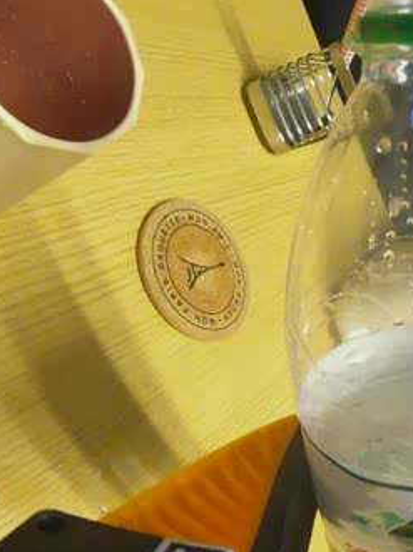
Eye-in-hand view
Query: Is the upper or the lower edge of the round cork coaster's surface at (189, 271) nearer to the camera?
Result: Lower.
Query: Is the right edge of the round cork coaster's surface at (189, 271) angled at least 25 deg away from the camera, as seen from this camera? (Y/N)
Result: Y
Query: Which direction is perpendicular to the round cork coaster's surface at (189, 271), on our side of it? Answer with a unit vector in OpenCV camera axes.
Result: (0.60, -0.38, -0.71)
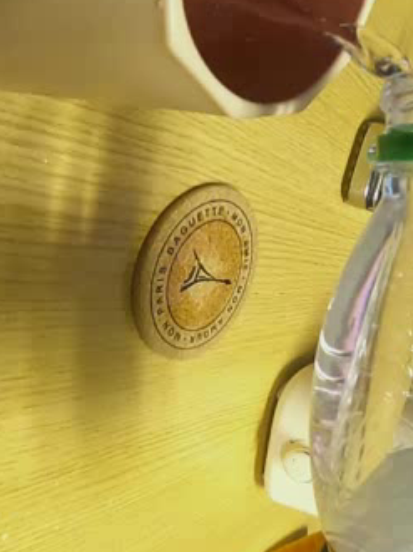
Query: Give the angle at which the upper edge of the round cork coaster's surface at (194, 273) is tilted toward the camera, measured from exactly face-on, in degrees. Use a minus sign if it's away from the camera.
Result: 10
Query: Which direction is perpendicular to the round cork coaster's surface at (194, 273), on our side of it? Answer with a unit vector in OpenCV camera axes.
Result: (0.76, 0.12, -0.64)
